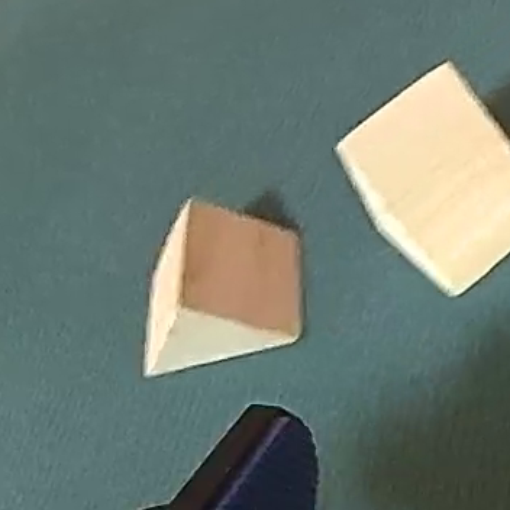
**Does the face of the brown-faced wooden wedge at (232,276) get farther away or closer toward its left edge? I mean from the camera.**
closer

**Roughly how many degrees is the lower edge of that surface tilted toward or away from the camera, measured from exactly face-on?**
35° toward

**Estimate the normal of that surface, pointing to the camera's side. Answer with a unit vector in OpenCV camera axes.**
x=0.38, y=-0.56, z=-0.74

